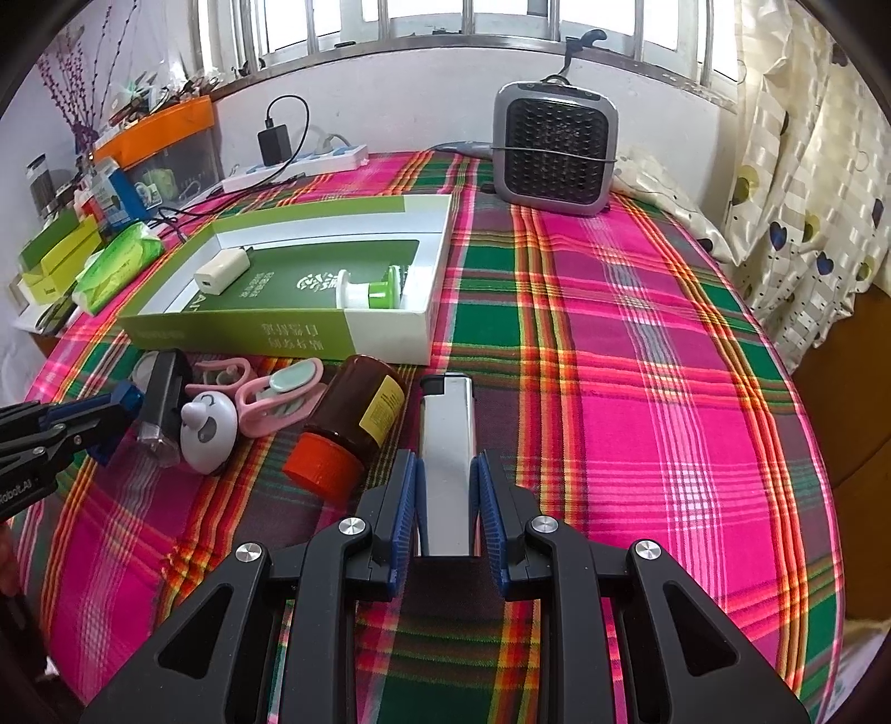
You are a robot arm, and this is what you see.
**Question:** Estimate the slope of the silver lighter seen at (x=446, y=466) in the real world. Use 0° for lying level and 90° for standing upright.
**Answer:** 4 degrees.

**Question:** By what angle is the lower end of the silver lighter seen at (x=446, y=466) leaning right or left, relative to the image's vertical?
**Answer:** Left by 2 degrees.

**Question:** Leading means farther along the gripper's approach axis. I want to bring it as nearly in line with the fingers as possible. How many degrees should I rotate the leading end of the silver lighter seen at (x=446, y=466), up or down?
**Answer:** Turn it down by 39 degrees.

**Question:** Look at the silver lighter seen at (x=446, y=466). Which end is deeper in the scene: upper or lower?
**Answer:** Upper.

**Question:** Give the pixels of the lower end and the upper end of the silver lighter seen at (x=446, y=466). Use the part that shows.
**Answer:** (x=442, y=558) and (x=449, y=373)

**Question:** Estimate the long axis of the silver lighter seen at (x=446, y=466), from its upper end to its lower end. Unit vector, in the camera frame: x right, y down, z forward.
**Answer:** (-0.04, 0.79, -0.61)

